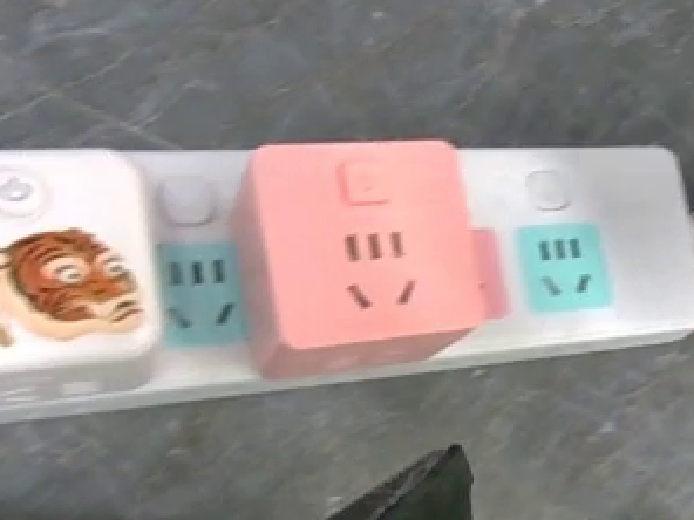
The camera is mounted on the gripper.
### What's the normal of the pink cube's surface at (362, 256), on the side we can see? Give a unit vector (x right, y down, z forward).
(0.19, -0.25, -0.95)

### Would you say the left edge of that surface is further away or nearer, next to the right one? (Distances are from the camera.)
Nearer

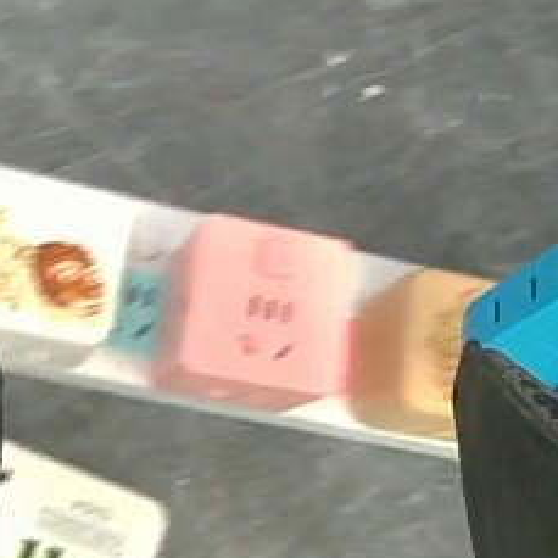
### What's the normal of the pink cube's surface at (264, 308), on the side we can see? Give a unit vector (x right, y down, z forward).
(0.29, -0.24, -0.93)

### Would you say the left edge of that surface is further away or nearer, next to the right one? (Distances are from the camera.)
Nearer

